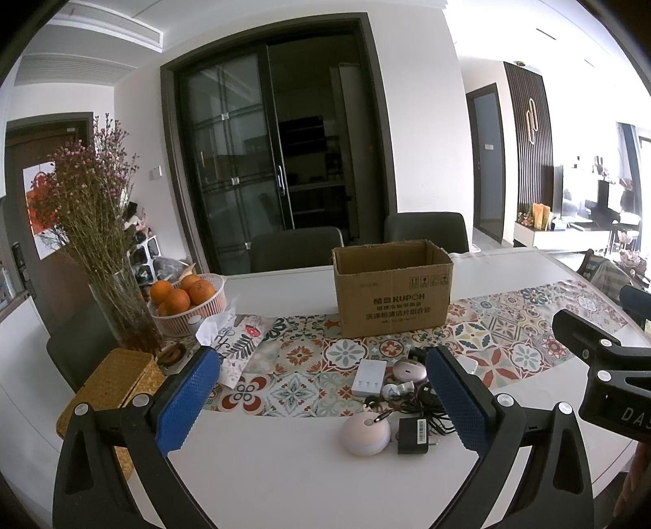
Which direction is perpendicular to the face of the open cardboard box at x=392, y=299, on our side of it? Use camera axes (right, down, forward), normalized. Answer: [0.00, 0.41, -0.91]
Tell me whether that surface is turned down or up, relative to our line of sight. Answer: Down
